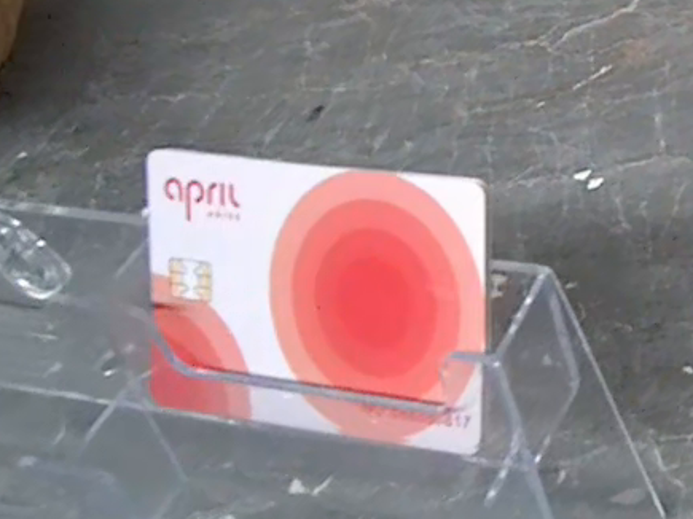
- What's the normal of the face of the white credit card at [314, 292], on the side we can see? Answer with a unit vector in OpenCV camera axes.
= x=-0.67, y=0.18, z=-0.72
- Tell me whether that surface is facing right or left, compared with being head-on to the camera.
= left
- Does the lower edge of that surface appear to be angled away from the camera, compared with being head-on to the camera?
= yes
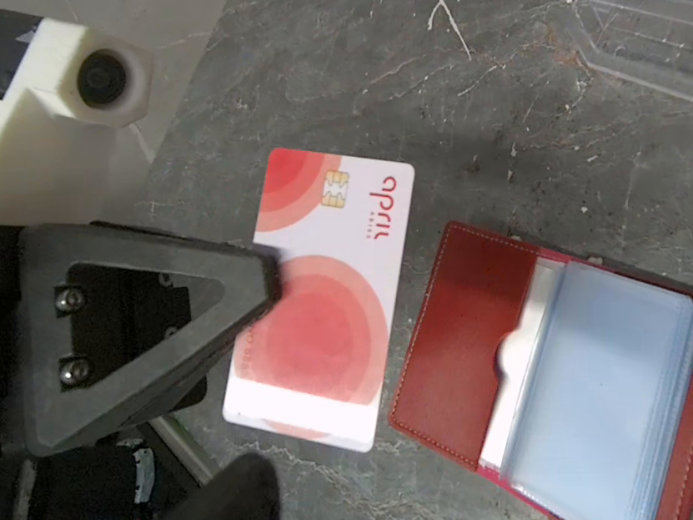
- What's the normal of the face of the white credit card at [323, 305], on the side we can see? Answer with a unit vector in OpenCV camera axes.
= x=-0.53, y=0.00, z=-0.85
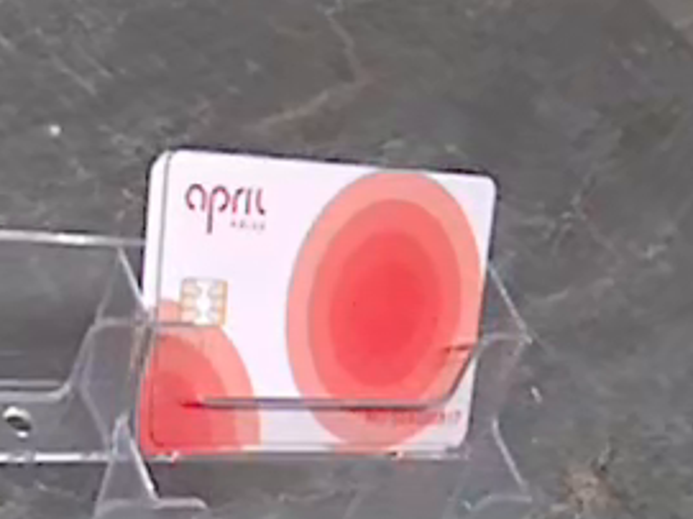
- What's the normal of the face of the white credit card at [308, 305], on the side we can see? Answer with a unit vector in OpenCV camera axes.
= x=0.58, y=0.04, z=-0.81
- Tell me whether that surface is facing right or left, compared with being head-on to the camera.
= right
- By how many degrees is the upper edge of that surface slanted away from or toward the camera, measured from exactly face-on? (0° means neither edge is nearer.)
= toward the camera by 4 deg
